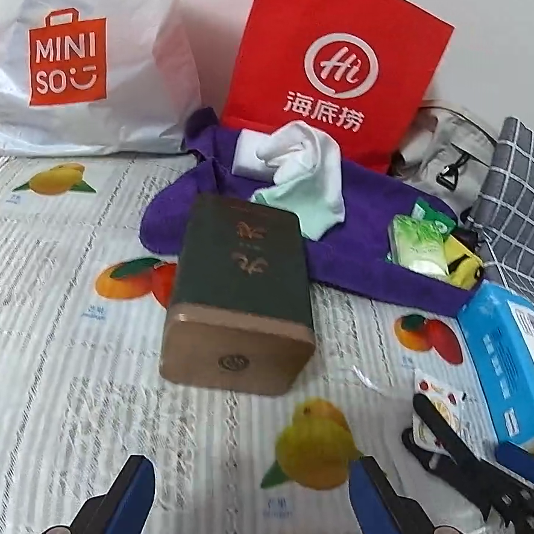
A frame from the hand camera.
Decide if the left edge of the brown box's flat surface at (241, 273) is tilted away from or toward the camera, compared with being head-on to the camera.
toward

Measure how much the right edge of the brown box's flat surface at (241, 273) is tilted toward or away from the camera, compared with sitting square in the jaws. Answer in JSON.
{"direction": "away", "degrees": 13}

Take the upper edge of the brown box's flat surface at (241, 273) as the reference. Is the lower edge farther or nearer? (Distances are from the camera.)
nearer

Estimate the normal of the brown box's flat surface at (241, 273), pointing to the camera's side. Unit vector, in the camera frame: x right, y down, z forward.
[0.27, -0.72, -0.64]

